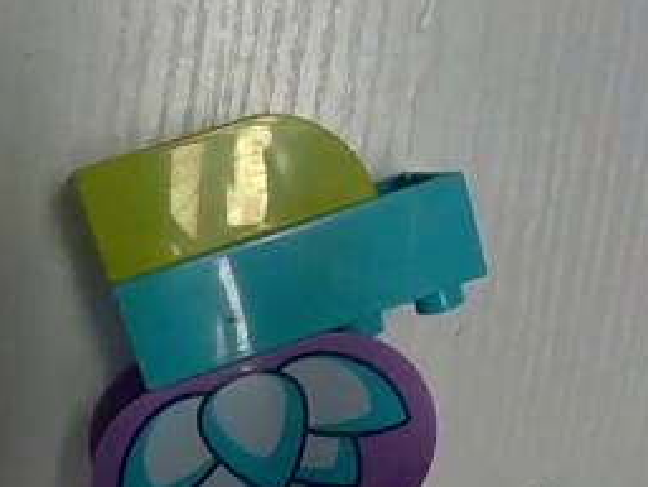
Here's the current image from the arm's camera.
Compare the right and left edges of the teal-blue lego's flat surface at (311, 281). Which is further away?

right

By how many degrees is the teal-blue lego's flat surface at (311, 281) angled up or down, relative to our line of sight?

down by 6°

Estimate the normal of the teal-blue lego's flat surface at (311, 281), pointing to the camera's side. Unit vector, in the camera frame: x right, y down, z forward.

x=0.24, y=0.07, z=-0.97

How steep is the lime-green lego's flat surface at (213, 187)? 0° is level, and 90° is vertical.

2°

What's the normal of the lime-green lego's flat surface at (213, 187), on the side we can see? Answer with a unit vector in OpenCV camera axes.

x=0.22, y=0.03, z=-0.98

